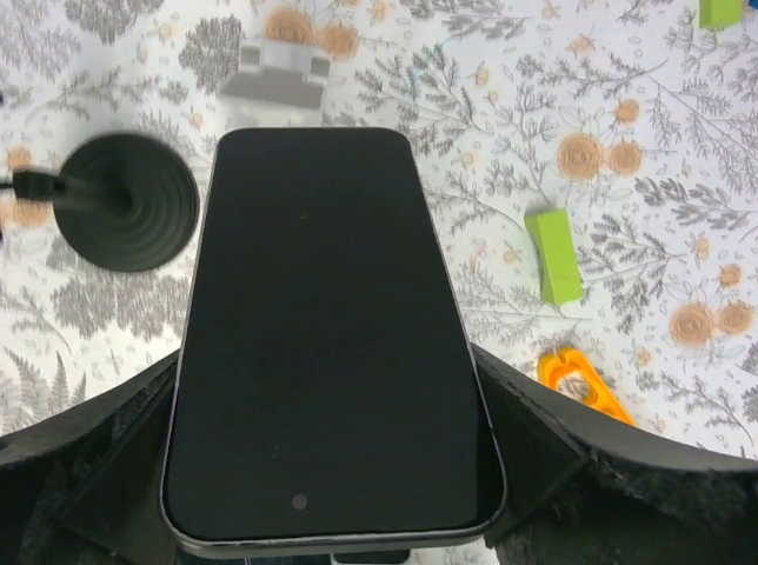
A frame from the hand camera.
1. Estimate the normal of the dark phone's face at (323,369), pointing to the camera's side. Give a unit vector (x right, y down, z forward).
x=0.09, y=-0.66, z=-0.74
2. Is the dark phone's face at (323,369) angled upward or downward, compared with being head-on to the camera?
upward
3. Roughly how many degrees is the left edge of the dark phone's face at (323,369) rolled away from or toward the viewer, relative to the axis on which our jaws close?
toward the viewer by 2 degrees
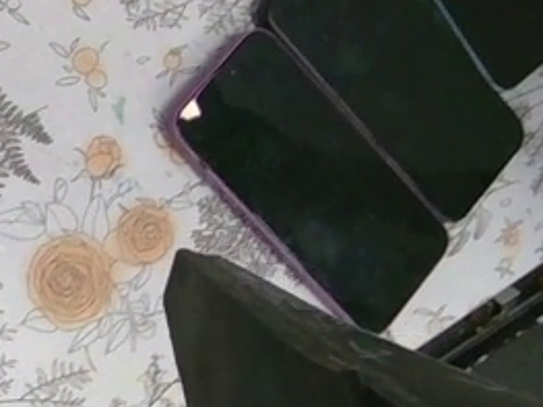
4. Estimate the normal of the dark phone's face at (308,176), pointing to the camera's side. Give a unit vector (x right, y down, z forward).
x=0.55, y=-0.03, z=-0.84
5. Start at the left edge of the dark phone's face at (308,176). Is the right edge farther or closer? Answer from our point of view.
farther
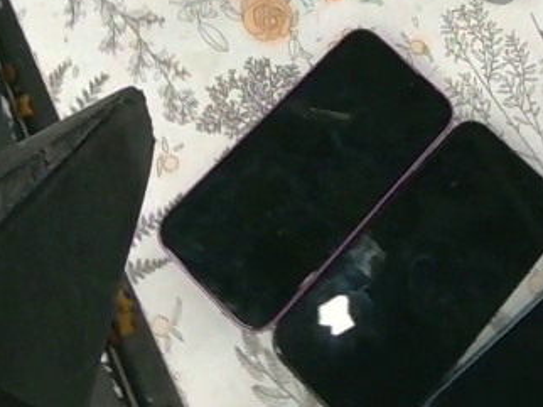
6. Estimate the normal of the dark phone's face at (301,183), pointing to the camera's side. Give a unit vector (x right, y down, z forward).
x=-0.02, y=-0.13, z=-0.99
